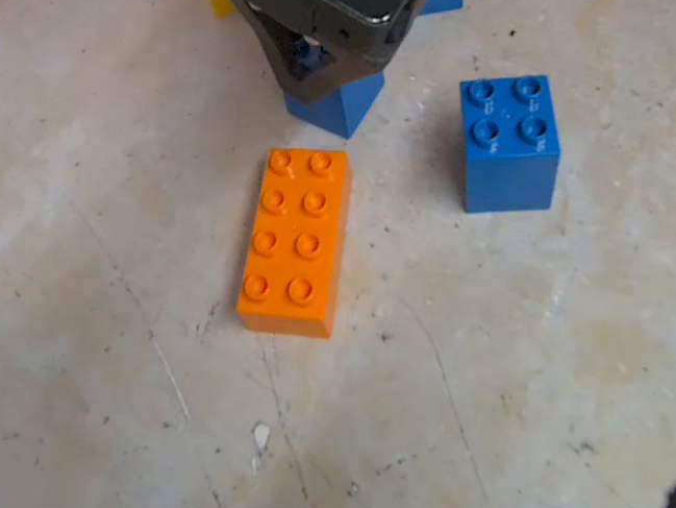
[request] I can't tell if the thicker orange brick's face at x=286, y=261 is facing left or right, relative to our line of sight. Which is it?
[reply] Left
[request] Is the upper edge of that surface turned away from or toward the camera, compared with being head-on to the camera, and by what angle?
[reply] 24 degrees away
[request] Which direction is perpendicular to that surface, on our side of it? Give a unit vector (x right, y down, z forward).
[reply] (-0.12, -0.41, -0.90)
